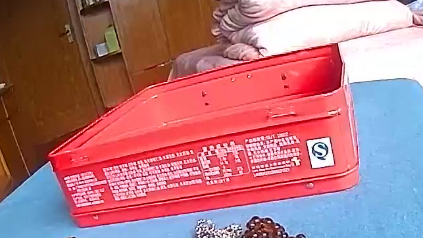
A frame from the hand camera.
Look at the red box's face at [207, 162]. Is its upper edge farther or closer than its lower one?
closer
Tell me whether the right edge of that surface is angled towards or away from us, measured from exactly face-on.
towards
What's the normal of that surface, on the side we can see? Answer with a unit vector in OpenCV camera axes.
x=-0.28, y=0.30, z=-0.91
